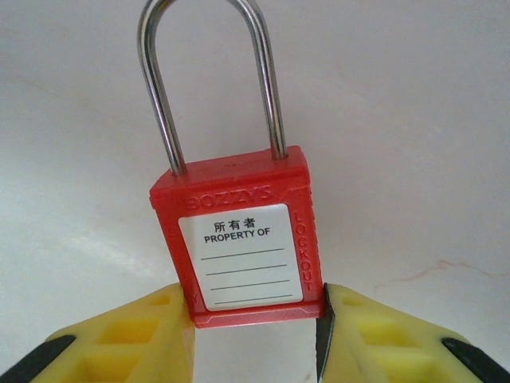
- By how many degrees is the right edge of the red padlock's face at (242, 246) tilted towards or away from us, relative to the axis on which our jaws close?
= Towards us by 1°
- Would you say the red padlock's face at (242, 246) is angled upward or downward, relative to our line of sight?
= Downward
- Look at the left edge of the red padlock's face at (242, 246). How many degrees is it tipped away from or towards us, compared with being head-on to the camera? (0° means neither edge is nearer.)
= Away from us by 4°
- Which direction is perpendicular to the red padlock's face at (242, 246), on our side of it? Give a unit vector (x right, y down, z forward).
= (-0.03, 0.37, -0.93)
